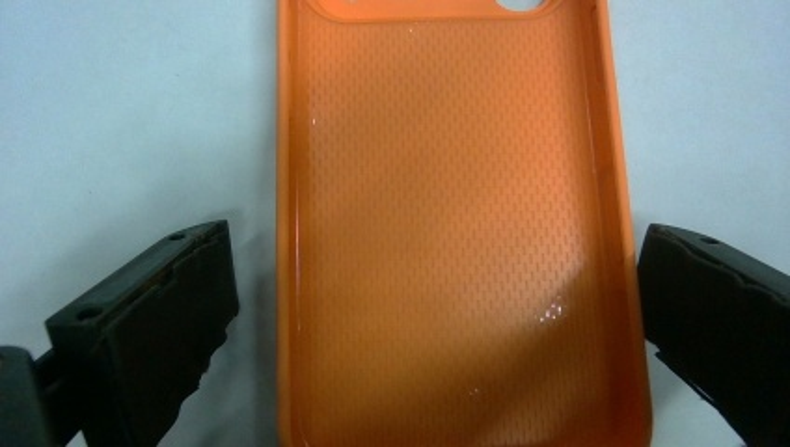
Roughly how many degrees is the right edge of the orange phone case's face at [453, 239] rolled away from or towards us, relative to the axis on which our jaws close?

0°

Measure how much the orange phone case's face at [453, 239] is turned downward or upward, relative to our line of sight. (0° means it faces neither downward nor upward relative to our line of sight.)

Up by 7°

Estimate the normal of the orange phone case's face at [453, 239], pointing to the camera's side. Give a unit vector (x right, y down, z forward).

[0.00, -0.15, -0.99]

